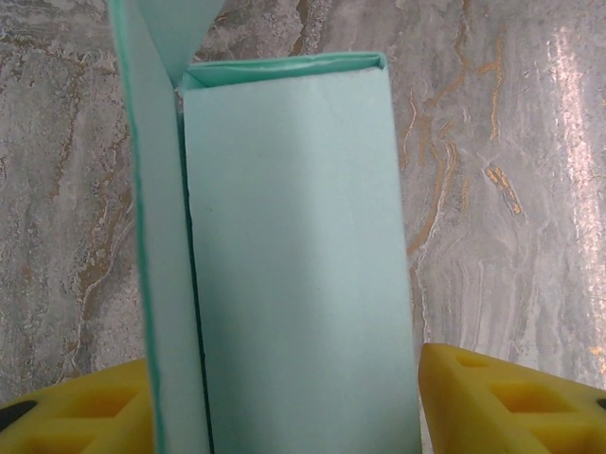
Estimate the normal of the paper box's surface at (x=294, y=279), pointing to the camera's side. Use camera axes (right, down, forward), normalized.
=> [0.01, 0.00, -1.00]
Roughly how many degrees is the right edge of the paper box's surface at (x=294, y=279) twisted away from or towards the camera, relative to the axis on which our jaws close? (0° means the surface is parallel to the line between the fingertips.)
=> away by 2 deg
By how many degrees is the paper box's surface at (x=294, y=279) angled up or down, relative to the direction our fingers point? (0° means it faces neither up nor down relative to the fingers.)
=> up by 25 deg
